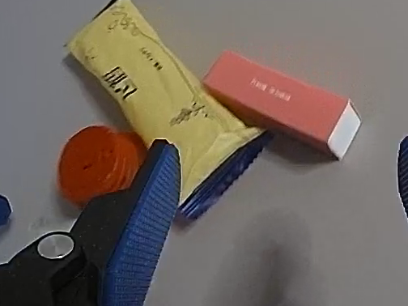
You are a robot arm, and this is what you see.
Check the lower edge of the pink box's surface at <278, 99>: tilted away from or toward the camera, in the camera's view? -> Toward.
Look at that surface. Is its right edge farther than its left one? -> No.
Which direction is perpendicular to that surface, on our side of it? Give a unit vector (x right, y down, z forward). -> x=-0.49, y=-0.33, z=-0.80
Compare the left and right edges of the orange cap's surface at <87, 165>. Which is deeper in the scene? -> Left.
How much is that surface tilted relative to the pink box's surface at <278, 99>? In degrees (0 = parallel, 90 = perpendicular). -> 2 degrees.
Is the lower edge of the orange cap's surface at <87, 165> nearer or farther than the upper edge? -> Nearer.
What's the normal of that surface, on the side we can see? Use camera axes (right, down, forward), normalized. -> x=-0.47, y=-0.35, z=-0.81
